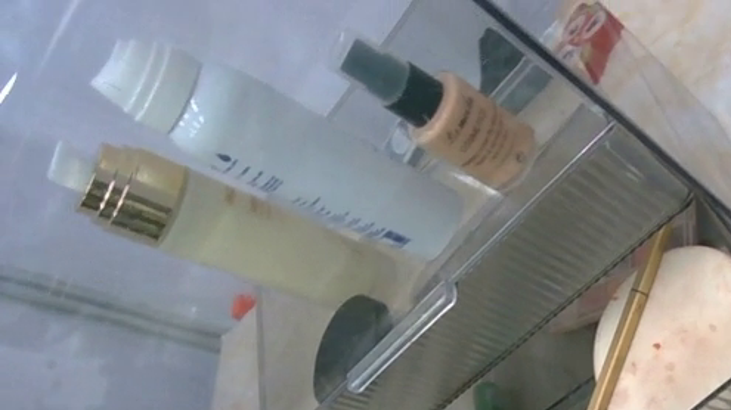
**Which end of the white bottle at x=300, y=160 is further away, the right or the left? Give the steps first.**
Ends: left x=101, y=59; right x=452, y=236
Axis, right to left (right, down, forward): (-0.85, -0.41, -0.33)
Result: right

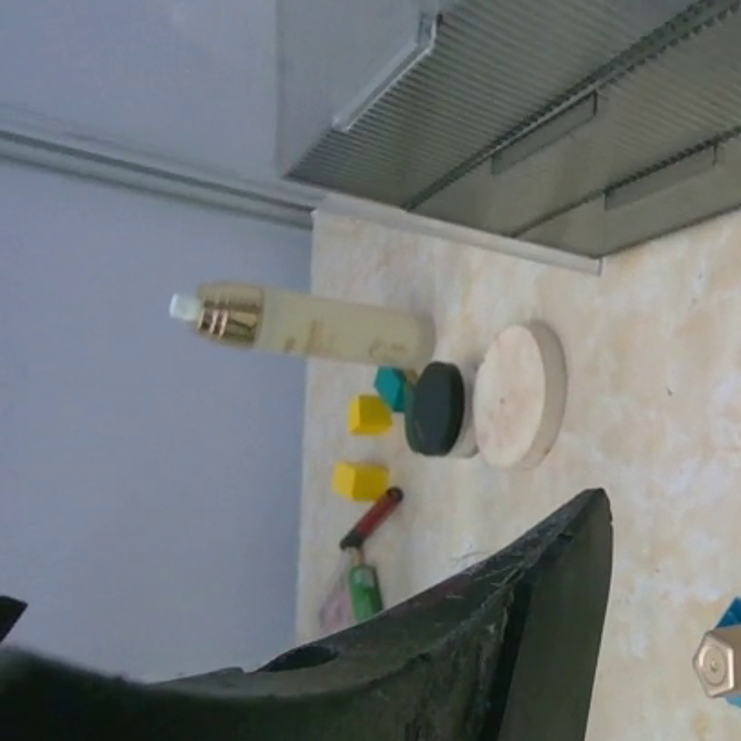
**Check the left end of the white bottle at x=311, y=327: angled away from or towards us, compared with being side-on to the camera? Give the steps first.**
Ends: left x=171, y=304; right x=433, y=347
Axis, right to left (right, down, forward): (-0.94, -0.14, -0.30)
Result: towards

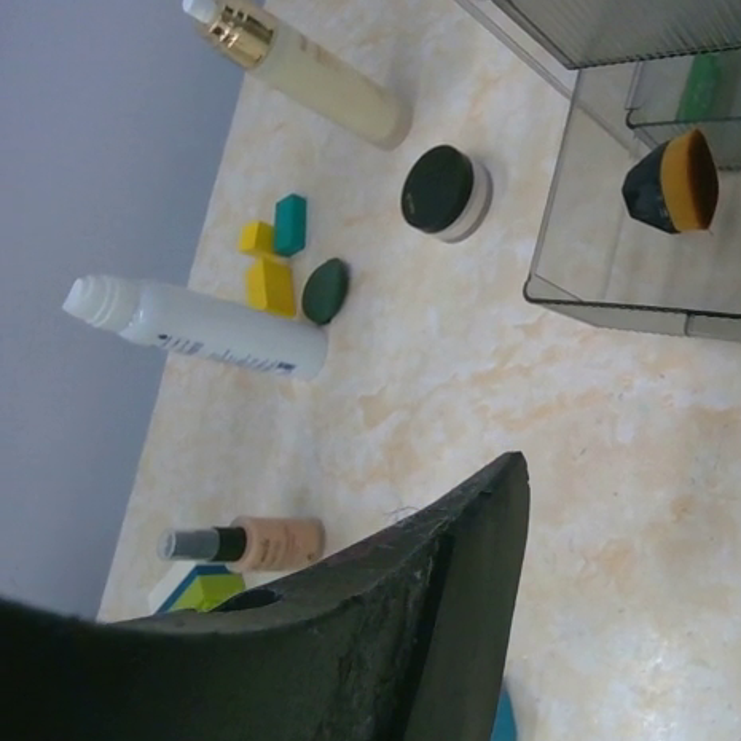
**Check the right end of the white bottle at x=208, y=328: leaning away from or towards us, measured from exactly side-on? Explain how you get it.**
Ends: right x=324, y=359; left x=68, y=292
Axis, left to right (right, down, forward): (0.79, 0.23, 0.57)
Result: away

